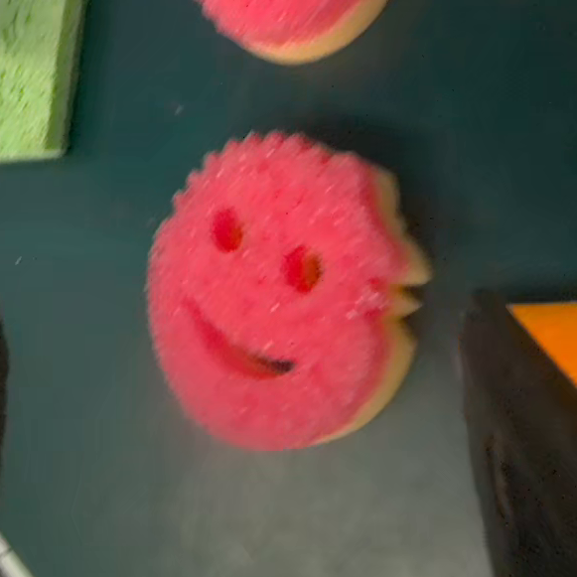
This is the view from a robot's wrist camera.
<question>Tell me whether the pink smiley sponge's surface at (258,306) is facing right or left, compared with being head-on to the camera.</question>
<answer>left</answer>
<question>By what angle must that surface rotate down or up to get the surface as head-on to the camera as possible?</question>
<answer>turn it down by 3°</answer>
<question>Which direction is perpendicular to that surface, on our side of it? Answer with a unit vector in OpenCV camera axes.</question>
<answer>x=-0.47, y=-0.05, z=-0.88</answer>
